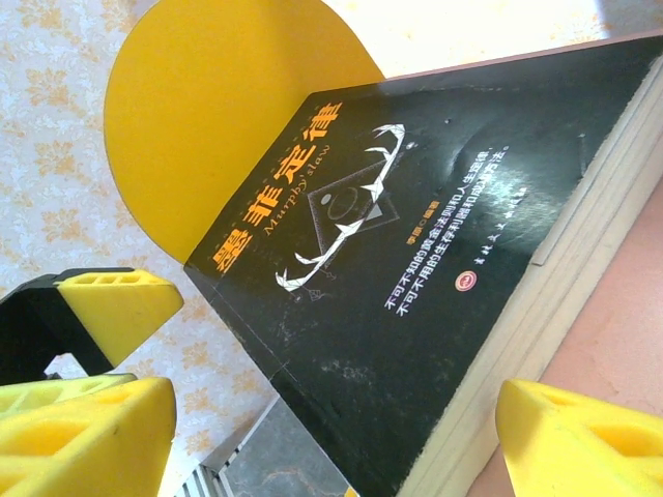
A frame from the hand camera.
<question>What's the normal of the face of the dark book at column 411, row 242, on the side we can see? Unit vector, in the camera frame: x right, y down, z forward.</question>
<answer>(-0.65, -0.53, -0.54)</answer>
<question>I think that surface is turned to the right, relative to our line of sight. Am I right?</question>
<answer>No.</answer>
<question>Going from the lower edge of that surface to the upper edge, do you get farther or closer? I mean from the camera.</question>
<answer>Farther.</answer>
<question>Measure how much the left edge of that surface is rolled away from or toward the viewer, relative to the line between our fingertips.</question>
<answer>40 degrees away from the viewer.</answer>
